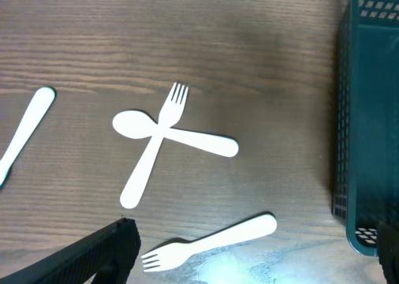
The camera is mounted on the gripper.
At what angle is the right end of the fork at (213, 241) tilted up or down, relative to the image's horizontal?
Up by 19 deg
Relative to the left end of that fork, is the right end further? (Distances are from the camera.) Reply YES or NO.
NO
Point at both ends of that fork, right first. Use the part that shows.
(276, 220) and (143, 265)
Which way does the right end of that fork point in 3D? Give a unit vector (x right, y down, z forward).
x=0.95, y=-0.30, z=-0.12
